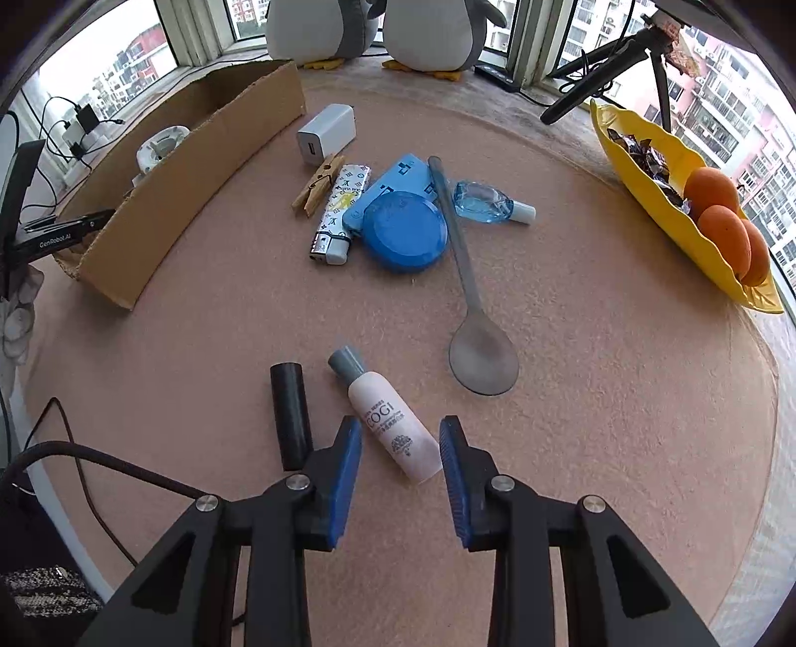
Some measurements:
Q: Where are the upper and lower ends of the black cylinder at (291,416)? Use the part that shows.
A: (286,362) and (299,470)
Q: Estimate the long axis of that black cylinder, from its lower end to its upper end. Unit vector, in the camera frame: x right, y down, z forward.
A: x=-0.17, y=-0.92, z=0.35
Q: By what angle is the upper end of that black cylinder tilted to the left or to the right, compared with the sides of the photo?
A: Left by 7 degrees
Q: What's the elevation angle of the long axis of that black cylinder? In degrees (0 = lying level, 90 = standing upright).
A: 2 degrees
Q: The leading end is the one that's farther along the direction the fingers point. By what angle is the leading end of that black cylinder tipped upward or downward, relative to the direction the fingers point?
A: Up by 59 degrees
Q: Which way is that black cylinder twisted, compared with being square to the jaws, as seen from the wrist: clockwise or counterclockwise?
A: CCW
